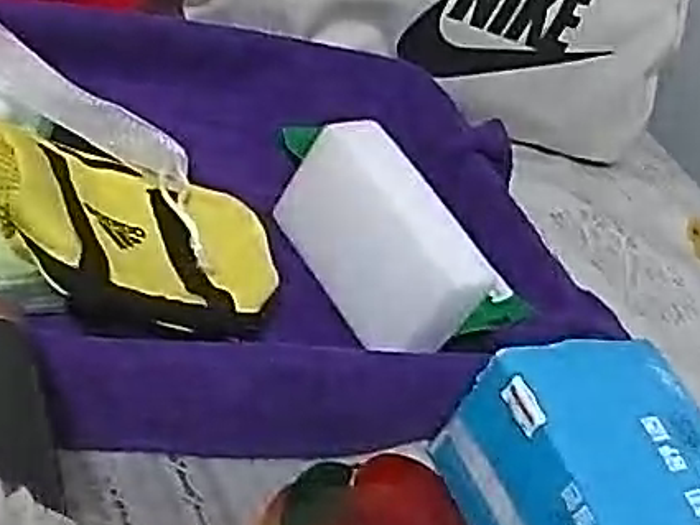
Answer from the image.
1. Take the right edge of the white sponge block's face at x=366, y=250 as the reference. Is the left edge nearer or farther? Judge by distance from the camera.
farther
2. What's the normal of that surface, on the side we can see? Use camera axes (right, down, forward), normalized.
x=-0.62, y=0.11, z=-0.77
